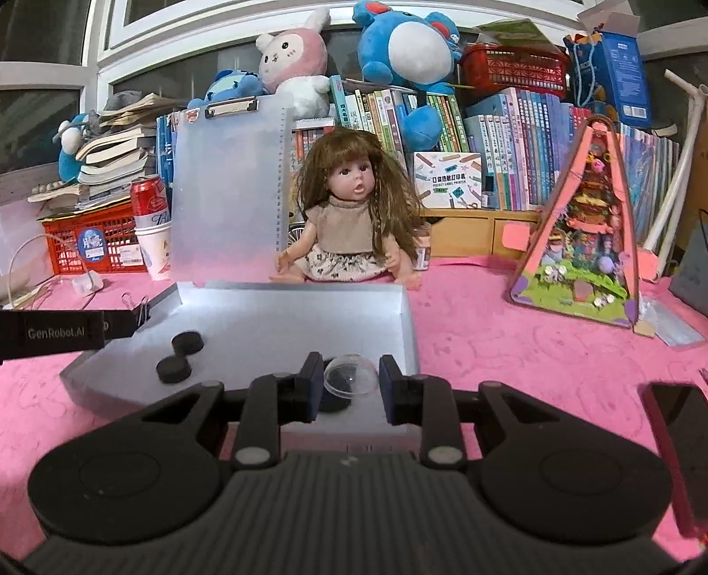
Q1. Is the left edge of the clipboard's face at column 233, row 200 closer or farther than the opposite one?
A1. Farther.

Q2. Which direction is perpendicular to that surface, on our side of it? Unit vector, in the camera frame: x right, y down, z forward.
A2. x=-0.10, y=0.07, z=-0.99

